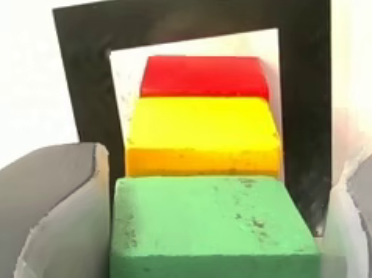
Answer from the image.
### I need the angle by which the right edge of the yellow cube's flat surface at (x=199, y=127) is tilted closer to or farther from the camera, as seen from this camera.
1° farther

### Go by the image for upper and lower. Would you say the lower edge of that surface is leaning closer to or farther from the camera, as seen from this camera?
Closer

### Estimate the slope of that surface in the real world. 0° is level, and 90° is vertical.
90°

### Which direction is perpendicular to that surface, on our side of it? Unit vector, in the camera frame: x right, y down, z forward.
x=0.00, y=-0.93, z=-0.37

